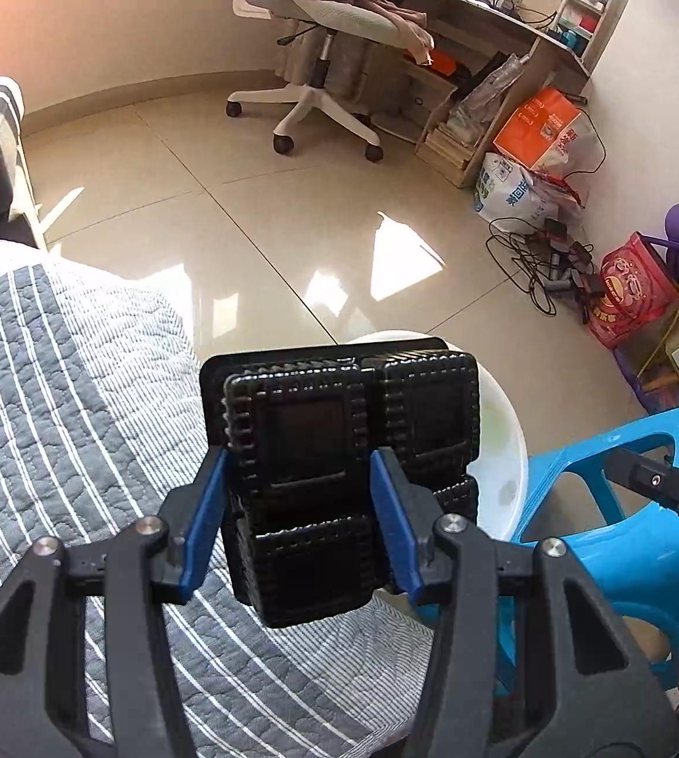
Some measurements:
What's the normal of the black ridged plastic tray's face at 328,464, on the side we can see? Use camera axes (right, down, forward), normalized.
[0.39, -0.02, -0.92]
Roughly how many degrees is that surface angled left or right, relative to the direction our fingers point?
right by 17 degrees
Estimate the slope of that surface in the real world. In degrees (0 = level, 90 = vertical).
25 degrees
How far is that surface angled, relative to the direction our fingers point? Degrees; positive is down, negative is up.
-19
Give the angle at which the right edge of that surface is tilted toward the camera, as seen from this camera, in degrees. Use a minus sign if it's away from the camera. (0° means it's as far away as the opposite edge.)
-22
